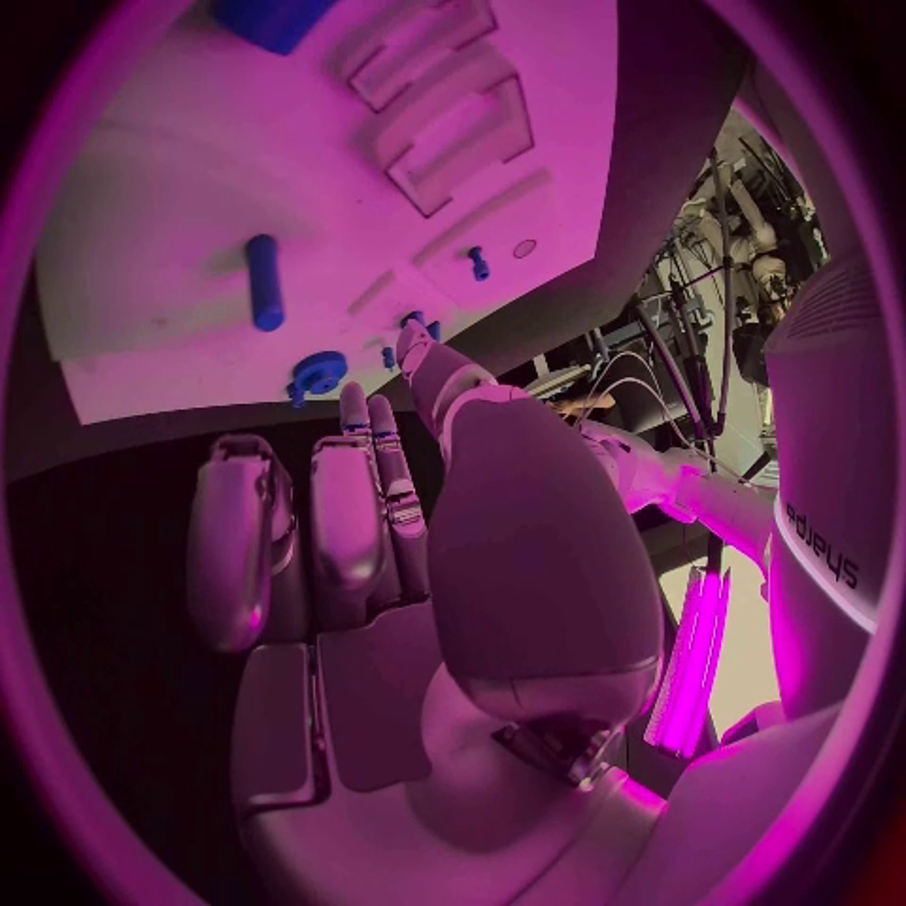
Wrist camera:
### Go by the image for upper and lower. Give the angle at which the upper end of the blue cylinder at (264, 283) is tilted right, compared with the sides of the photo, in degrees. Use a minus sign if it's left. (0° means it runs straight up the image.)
-6

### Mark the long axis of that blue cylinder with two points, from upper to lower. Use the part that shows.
(259, 234) and (270, 331)

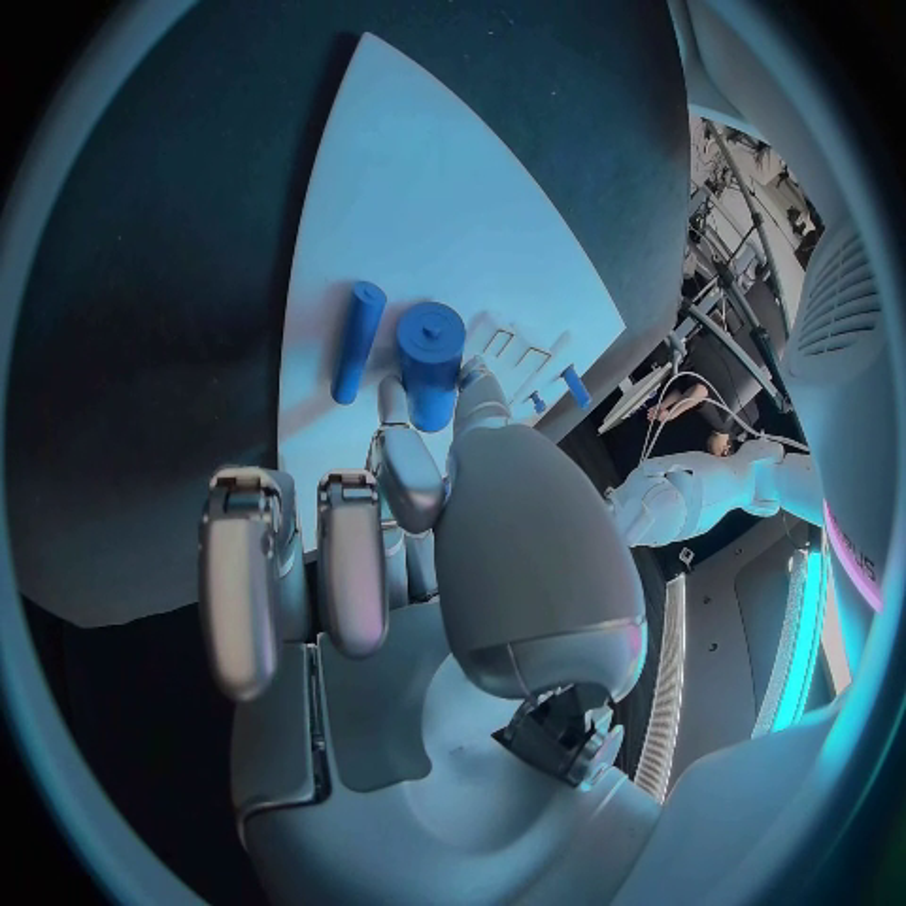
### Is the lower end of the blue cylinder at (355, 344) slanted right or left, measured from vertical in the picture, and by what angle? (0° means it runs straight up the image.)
15 degrees left

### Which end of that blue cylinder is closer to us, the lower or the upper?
The upper end

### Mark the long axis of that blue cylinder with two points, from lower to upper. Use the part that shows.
(341, 403) and (373, 284)

